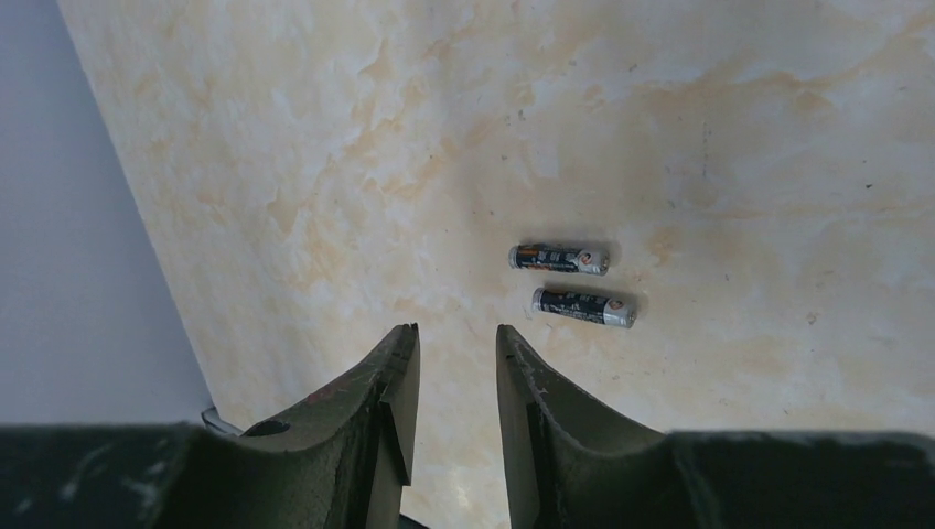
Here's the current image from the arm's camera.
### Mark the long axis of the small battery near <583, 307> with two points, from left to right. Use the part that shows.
<532, 298> and <635, 316>

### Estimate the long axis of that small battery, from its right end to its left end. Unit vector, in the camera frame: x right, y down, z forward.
(-0.77, -0.10, 0.63)

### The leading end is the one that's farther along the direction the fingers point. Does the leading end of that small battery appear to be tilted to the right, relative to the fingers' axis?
No.

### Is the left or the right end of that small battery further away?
The left end.

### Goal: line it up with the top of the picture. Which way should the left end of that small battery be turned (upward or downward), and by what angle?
Turn it 10° downward.

